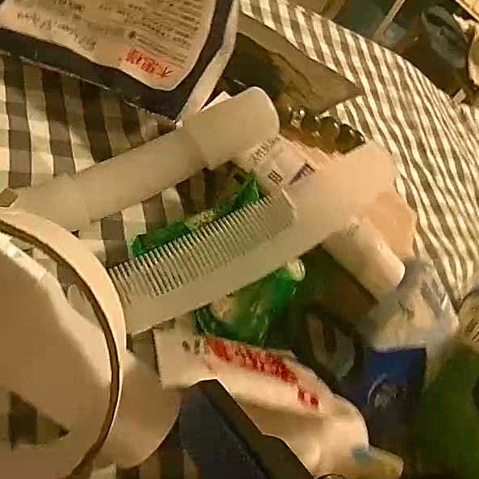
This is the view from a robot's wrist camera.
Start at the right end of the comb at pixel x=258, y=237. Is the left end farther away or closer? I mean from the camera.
closer

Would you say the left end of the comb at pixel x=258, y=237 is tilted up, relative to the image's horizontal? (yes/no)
no

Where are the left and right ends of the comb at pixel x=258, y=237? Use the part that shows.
x=118, y=309 and x=391, y=157

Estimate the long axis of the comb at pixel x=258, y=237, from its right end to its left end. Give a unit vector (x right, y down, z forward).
[-0.81, 0.41, -0.42]

